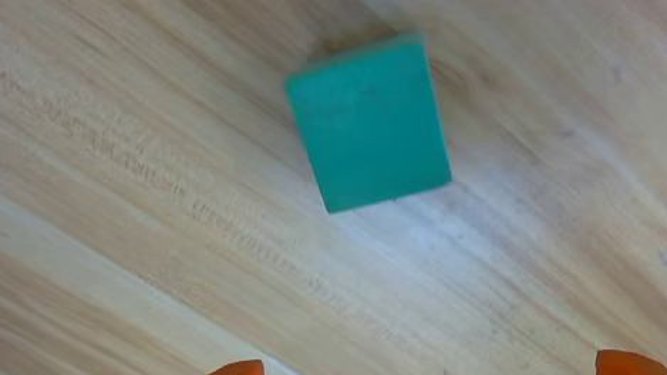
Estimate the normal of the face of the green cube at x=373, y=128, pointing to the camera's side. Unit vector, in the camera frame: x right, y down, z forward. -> [-0.15, 0.29, -0.94]
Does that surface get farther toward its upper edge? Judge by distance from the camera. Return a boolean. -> False
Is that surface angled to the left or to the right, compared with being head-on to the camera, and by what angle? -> 5 degrees left.
